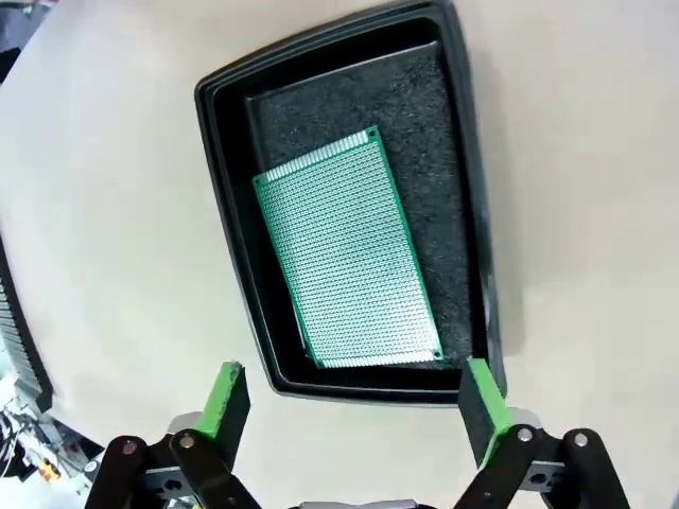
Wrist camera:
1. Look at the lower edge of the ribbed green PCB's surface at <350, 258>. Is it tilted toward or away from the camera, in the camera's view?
away
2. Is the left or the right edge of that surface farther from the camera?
left
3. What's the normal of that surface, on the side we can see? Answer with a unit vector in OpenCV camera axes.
[-0.41, 0.27, -0.87]
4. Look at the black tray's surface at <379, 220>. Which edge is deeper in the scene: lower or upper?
lower
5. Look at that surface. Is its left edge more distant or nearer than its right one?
more distant
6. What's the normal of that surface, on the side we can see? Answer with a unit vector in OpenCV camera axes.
[-0.40, 0.25, -0.88]
